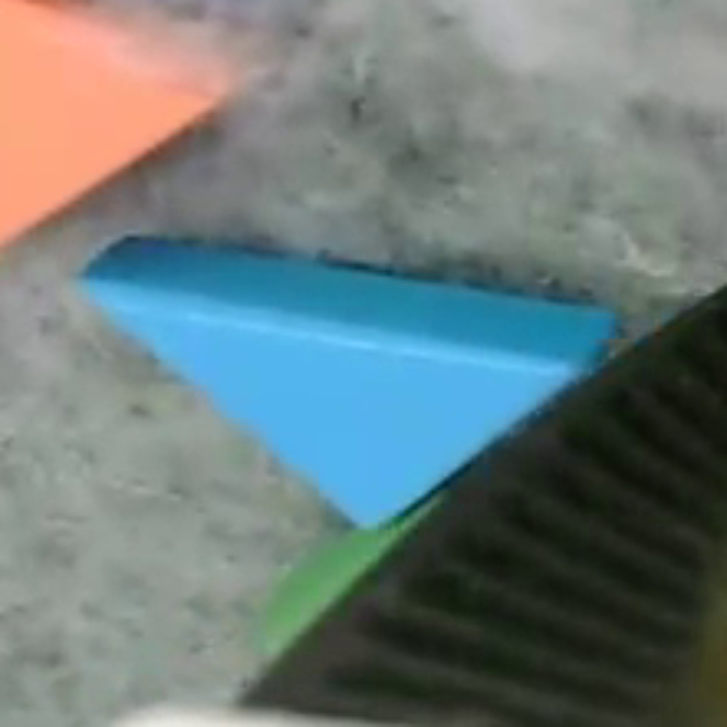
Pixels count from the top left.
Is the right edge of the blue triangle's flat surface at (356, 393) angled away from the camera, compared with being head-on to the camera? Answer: no
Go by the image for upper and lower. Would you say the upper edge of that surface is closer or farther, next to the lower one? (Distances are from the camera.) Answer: closer
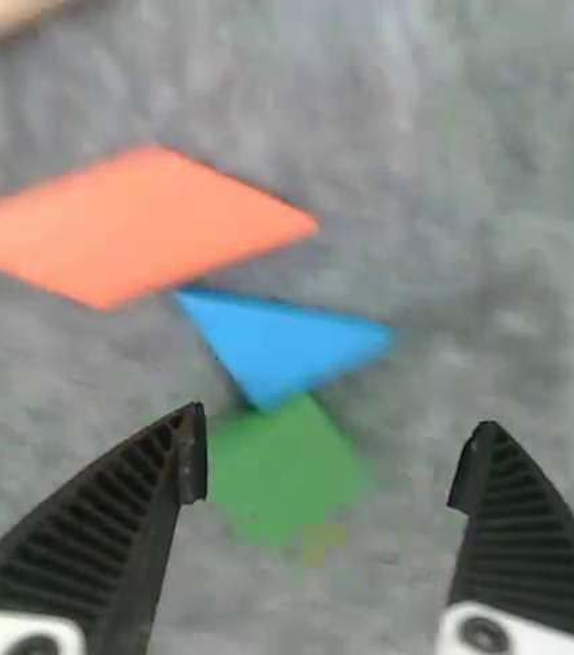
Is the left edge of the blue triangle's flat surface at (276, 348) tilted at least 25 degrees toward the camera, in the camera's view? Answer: no
